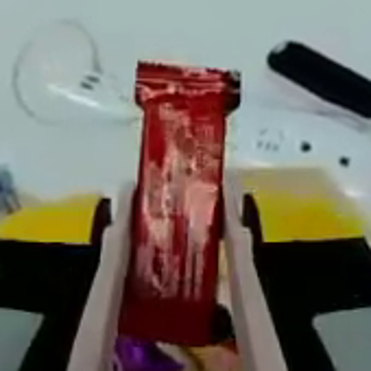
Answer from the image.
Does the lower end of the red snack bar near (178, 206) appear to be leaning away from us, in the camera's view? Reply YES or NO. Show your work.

Ends: lower (168, 343); upper (186, 67)
Axis, upper to lower (right, down, forward): x=-0.05, y=0.97, z=-0.25
Result: NO

